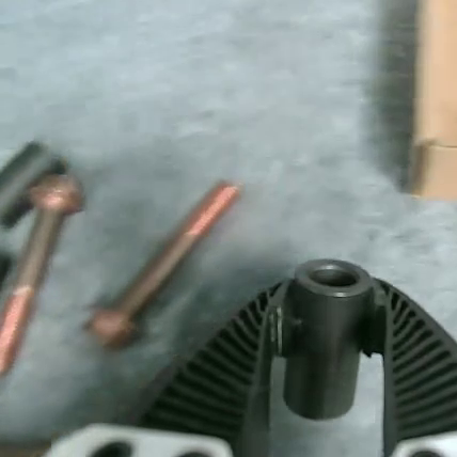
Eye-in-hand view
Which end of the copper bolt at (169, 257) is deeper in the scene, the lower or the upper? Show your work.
Ends: upper (230, 183); lower (100, 342)
Axis, lower to upper (right, down, forward): x=0.56, y=-0.76, z=0.33
Result: upper
